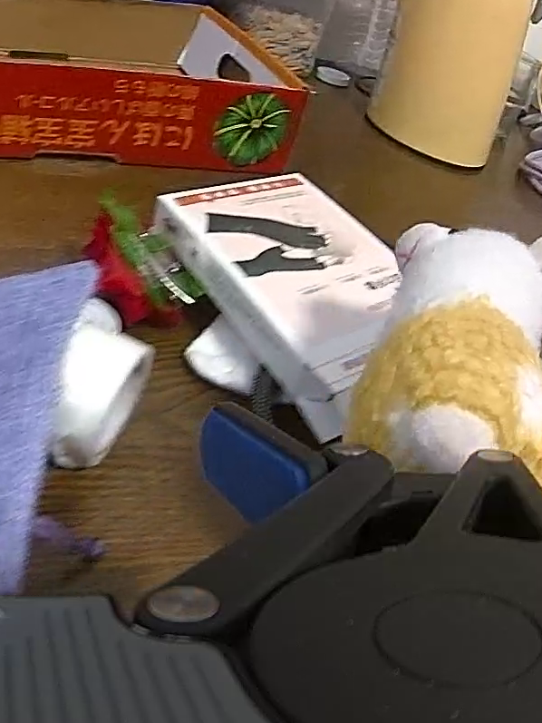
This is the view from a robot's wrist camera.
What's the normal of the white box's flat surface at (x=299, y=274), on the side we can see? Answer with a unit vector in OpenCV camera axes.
x=0.24, y=-0.70, z=-0.67

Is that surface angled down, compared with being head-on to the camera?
No.

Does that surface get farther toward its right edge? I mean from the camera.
Yes.

